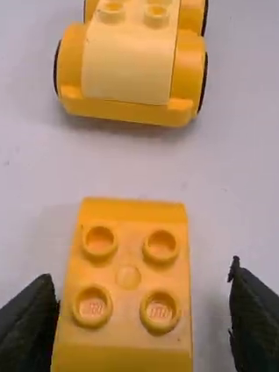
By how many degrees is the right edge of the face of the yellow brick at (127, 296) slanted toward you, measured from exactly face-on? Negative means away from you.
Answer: 2
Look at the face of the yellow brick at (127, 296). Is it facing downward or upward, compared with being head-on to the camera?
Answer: Up
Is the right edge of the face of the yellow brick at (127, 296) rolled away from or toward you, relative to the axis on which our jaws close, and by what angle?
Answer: Away by 1 deg
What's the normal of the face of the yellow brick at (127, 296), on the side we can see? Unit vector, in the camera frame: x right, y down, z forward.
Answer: x=0.00, y=-0.58, z=-0.82
